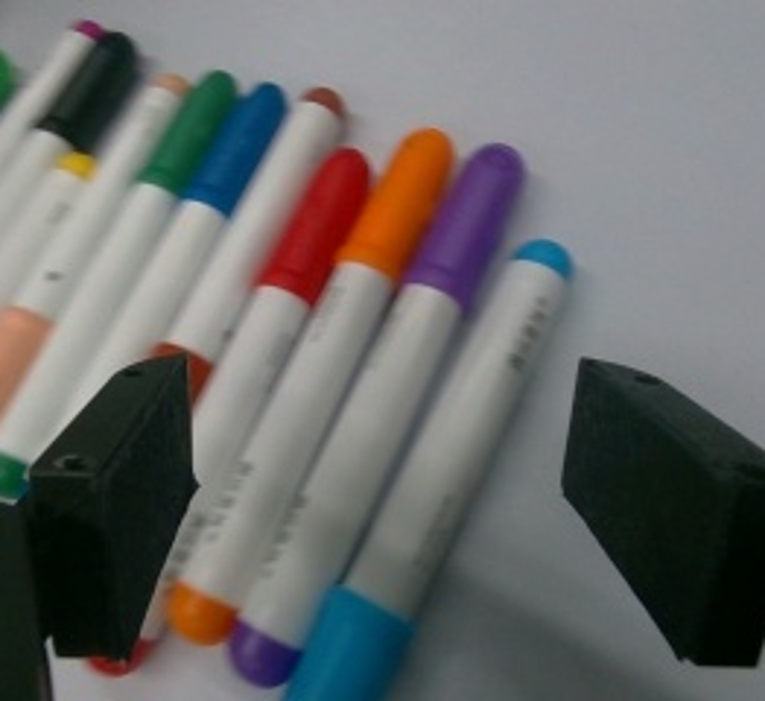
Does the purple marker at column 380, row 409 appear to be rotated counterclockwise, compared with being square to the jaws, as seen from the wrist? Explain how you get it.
Ends: upper column 505, row 147; lower column 249, row 679
Axis, lower to upper (right, down, forward): (0.42, -0.84, 0.34)
Fingers: (-0.10, -0.31, 0.95)
Result: no
